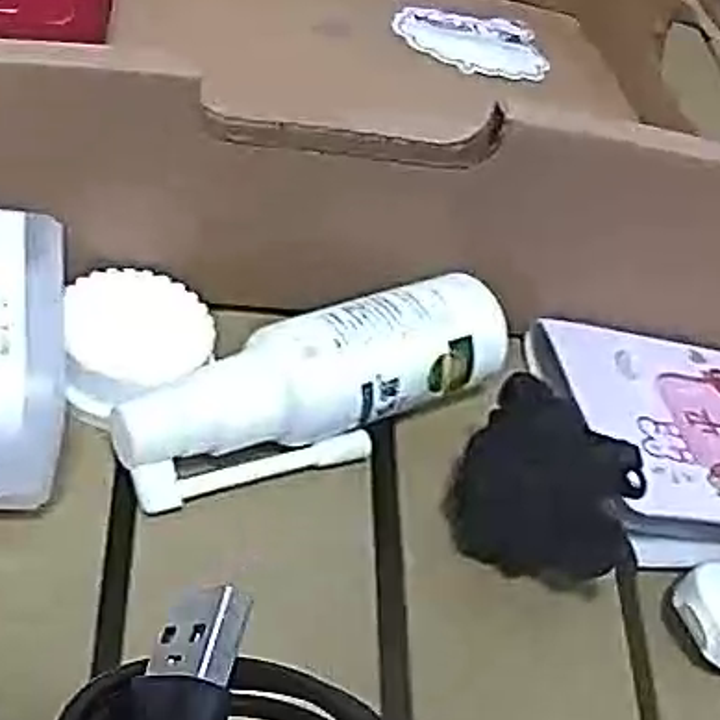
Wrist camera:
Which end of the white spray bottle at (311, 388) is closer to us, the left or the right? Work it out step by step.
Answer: Ends: right (501, 304); left (122, 475)
Axis, left to right (right, down, forward): (0.84, -0.37, 0.40)
Result: Left
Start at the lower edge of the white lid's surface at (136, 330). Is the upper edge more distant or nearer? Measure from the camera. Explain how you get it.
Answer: Normal (right, down, forward): (0.26, -0.68, -0.69)
Result: More distant
